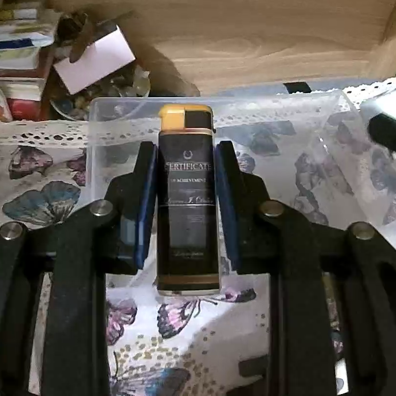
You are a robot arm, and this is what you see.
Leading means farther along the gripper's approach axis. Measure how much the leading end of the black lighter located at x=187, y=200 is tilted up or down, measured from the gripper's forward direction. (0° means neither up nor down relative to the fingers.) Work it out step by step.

Ends: upper x=186, y=104; lower x=188, y=295
Axis, lower to upper (right, down, forward): [-0.03, -0.98, 0.21]
Fingers: [-0.04, -0.63, 0.78]
Result: 39° up

